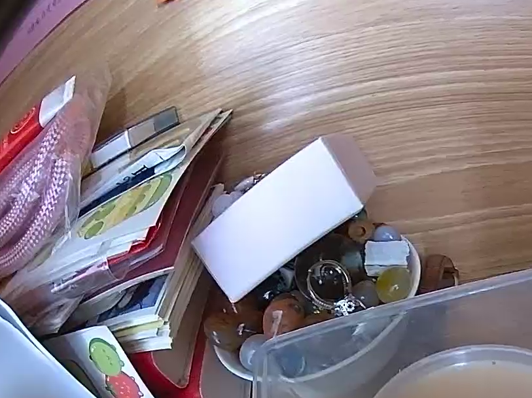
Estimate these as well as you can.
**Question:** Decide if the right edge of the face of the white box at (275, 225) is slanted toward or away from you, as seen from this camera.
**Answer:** toward me

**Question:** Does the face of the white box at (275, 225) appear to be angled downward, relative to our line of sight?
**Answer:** yes

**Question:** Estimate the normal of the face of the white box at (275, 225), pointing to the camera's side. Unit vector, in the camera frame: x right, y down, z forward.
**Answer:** x=-0.29, y=0.22, z=-0.93

